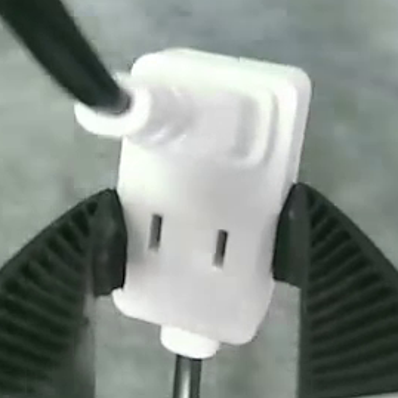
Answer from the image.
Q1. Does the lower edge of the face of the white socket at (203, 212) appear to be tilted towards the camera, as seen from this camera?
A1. Nope.

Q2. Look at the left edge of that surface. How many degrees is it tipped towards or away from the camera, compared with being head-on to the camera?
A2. Away by 15 degrees.

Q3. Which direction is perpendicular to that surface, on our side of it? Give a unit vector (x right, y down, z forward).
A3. [-0.26, 0.26, -0.93]

